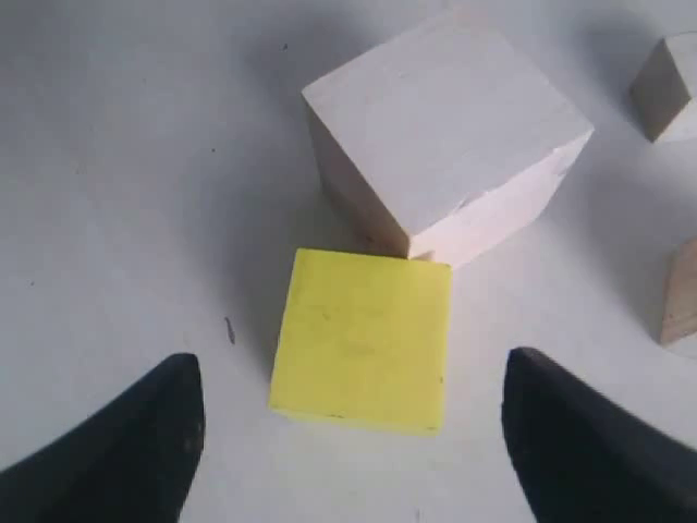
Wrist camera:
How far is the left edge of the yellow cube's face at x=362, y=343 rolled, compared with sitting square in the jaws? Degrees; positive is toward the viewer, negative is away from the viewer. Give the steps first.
Normal (right, down, forward): (-0.07, -0.35, -0.94)
Line between the fingertips: (1.00, 0.02, 0.02)
Result: -6
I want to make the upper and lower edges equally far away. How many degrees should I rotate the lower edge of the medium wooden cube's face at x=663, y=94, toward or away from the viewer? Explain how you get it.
Normal (right, down, forward): (-0.99, 0.14, -0.02)
Result: Turn it toward the viewer by 8°
